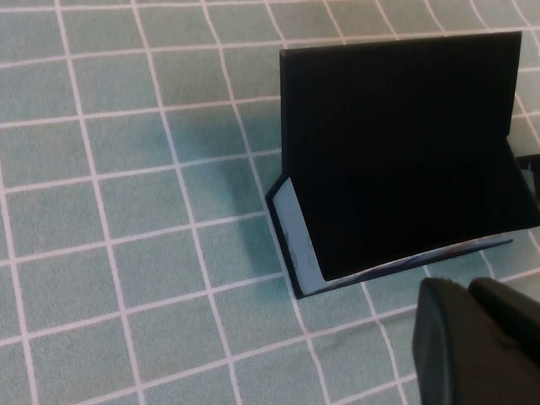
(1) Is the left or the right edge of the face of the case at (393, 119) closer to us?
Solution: the left edge
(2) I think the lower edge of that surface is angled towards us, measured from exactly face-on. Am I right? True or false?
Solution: false
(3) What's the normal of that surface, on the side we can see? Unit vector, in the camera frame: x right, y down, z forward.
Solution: [0.37, 0.42, -0.83]
